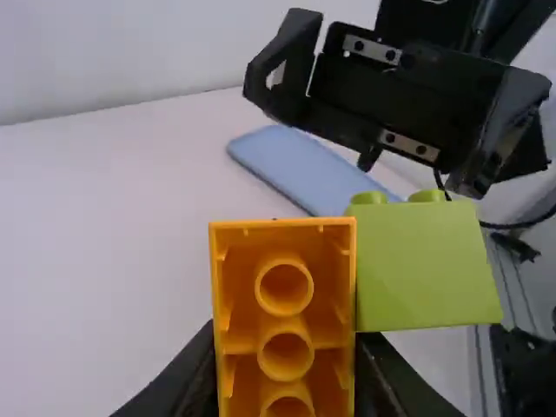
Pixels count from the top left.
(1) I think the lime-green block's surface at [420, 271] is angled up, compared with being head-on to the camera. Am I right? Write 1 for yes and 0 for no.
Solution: 1
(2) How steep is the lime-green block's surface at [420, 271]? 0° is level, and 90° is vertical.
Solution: 37°
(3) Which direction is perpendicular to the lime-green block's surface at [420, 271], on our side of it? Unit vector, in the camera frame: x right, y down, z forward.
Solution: (-0.01, -0.42, -0.91)
